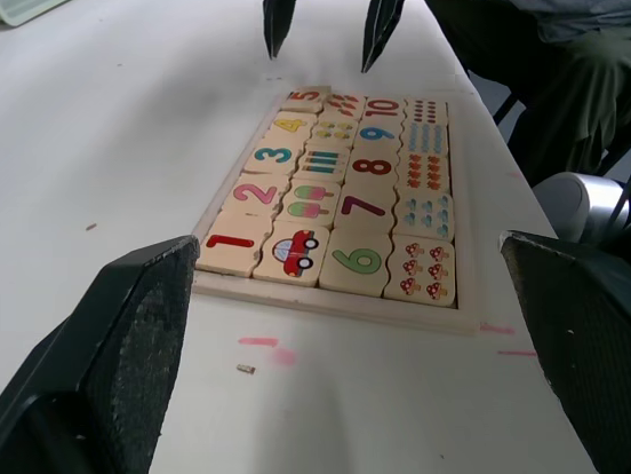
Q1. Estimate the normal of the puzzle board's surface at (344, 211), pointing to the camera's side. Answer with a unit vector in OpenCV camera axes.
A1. (0.00, -0.74, -0.67)

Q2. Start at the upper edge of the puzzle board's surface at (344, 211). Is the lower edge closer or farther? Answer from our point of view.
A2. closer

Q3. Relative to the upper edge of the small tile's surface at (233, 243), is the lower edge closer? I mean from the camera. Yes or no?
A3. yes

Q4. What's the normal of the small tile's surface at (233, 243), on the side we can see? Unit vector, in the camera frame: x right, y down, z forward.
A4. (-0.02, -0.75, -0.66)

